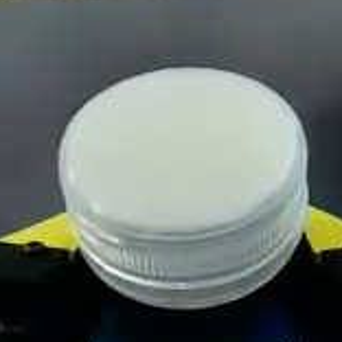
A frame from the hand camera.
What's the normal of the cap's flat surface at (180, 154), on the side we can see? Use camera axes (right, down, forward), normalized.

x=-0.09, y=-0.59, z=-0.80

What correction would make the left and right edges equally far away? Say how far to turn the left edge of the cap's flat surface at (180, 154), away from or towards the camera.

Turn it 6 deg towards the camera.

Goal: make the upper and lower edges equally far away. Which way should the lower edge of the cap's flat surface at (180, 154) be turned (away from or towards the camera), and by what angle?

Turn it 38 deg away from the camera.

